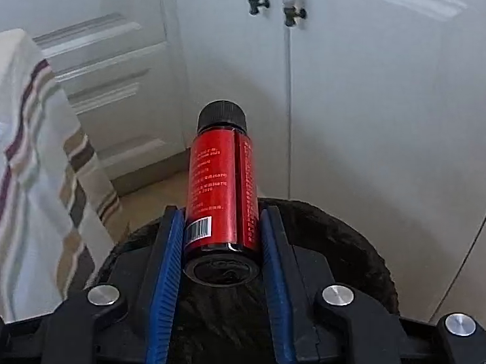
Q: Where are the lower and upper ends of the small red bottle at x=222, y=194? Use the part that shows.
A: x=223, y=286 and x=222, y=101
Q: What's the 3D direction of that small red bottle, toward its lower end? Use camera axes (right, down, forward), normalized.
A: [0.04, 0.76, -0.65]
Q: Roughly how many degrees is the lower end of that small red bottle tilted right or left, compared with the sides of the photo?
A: 0 deg.
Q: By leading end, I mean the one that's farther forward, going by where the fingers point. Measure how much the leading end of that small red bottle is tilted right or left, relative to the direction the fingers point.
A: 0 deg.
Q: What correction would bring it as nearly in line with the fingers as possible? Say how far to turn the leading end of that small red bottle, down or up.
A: Turn it 26 deg down.
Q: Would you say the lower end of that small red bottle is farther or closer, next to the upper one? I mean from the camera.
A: Closer.
